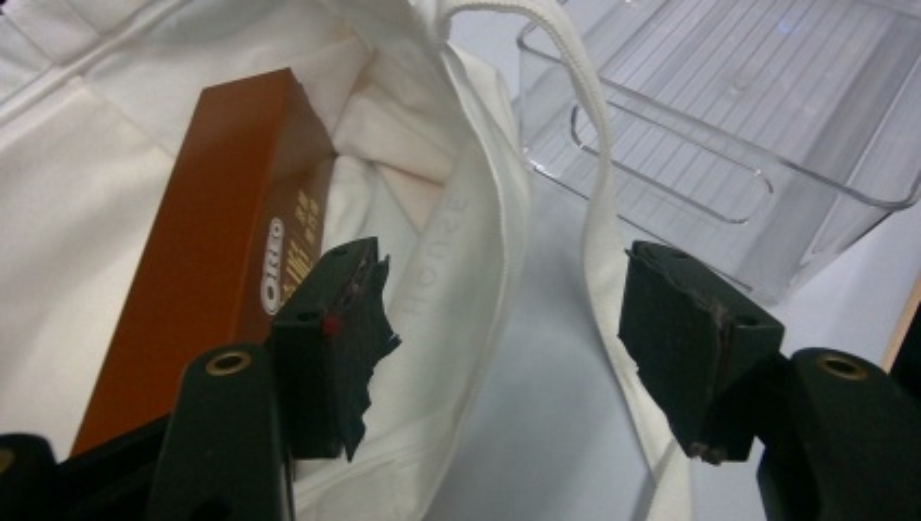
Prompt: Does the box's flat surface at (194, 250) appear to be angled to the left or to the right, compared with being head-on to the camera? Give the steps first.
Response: Normal (right, down, forward): [-0.18, -0.51, -0.84]
Result: To the left.

